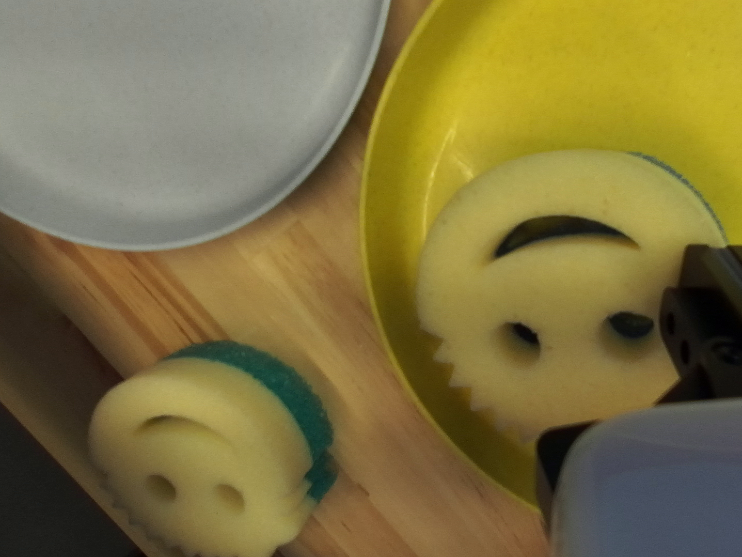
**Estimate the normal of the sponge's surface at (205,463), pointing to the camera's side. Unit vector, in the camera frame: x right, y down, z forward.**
(-0.39, 0.29, -0.87)

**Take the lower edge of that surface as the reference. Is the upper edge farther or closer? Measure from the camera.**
Closer.

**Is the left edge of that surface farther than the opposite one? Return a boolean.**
True

